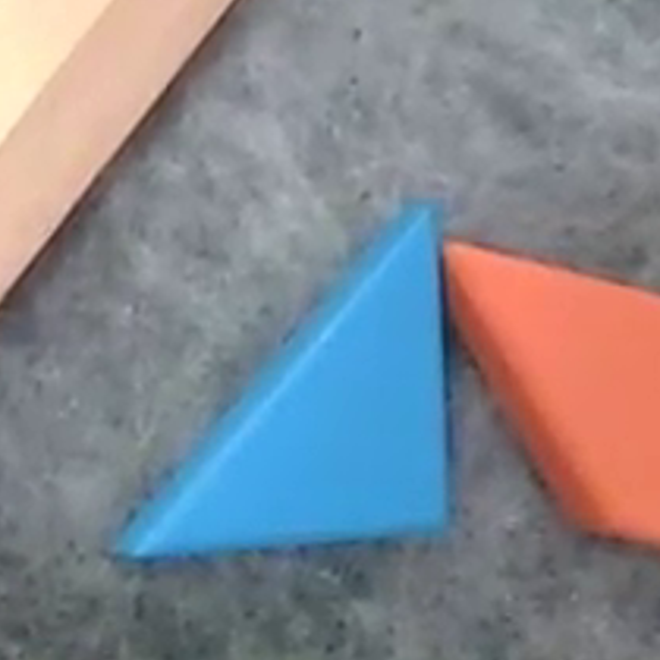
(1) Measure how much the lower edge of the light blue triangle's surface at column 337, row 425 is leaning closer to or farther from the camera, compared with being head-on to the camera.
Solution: Closer to the camera by 4°
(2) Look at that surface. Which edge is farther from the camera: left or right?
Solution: The right edge
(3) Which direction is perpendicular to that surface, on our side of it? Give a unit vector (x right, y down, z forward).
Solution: x=0.32, y=-0.13, z=-0.94
